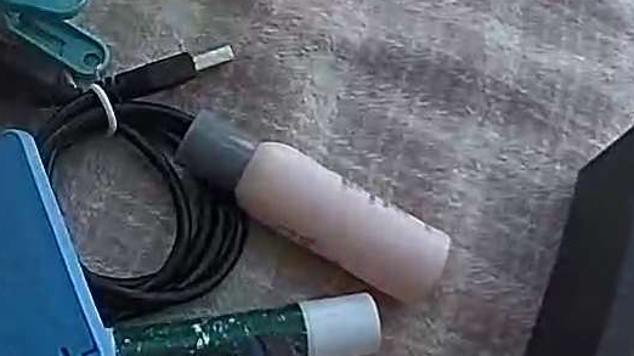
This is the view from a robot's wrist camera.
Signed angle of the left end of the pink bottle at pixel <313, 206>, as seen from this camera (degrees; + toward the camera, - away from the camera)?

2

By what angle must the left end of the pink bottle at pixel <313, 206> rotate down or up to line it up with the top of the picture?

Turn it 30 degrees down

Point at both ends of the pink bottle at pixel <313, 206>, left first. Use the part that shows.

<186, 133> and <438, 281>

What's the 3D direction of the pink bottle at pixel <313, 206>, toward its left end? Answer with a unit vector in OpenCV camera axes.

(-0.87, -0.50, -0.02)

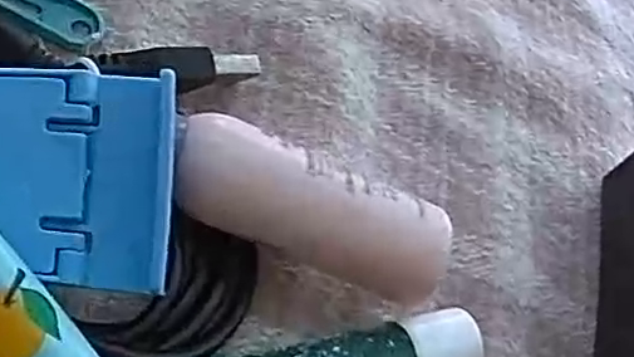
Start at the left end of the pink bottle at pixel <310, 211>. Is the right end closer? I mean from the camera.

No

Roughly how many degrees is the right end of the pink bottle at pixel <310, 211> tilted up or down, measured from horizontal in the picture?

23 degrees down

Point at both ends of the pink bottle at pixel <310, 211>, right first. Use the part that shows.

<443, 272> and <172, 158>

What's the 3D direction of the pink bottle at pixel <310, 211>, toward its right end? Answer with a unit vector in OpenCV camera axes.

(0.91, 0.33, 0.26)

